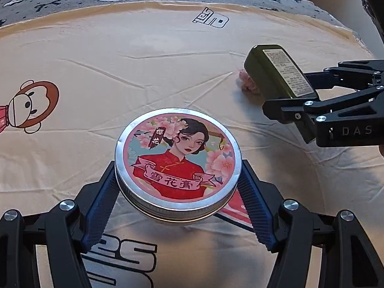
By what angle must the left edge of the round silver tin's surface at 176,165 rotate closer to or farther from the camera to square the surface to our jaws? turn it 5° farther from the camera
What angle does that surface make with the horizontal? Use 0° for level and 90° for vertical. 3°
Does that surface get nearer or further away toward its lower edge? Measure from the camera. nearer
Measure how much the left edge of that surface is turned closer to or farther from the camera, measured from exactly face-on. 6° closer
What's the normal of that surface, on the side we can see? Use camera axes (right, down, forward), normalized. x=0.15, y=-0.58, z=-0.80
